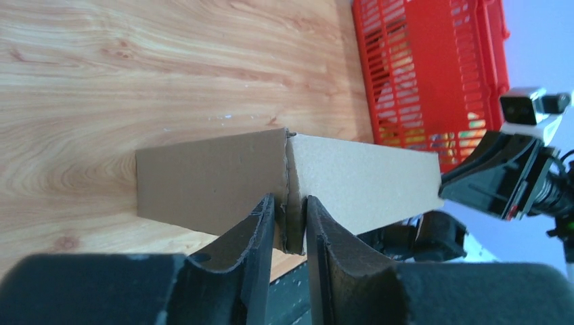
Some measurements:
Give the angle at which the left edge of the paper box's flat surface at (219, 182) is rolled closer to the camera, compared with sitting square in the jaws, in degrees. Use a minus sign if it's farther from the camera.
-40
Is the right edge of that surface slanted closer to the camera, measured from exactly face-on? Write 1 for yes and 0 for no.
1
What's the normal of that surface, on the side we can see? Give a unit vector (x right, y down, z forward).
[-0.65, -0.01, -0.76]
